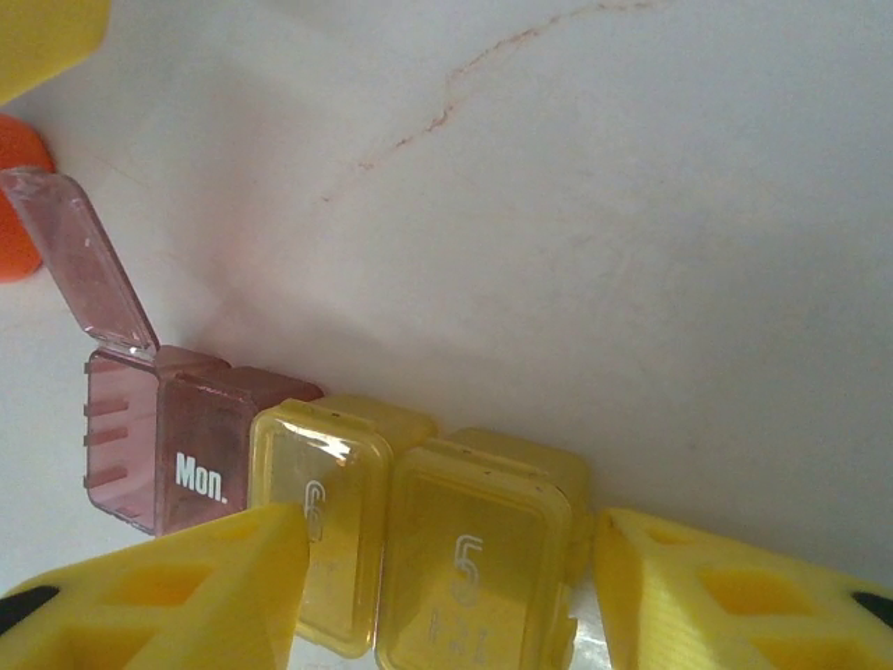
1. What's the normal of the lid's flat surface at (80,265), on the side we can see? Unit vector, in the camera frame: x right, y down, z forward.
(-0.41, 0.51, -0.76)
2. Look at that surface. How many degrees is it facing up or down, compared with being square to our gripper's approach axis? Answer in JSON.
{"direction": "down", "degrees": 7}
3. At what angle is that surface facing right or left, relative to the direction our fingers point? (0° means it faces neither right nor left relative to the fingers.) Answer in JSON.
{"direction": "left", "degrees": 24}
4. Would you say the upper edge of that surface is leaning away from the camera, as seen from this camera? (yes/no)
no
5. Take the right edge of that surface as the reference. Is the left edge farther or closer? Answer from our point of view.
farther
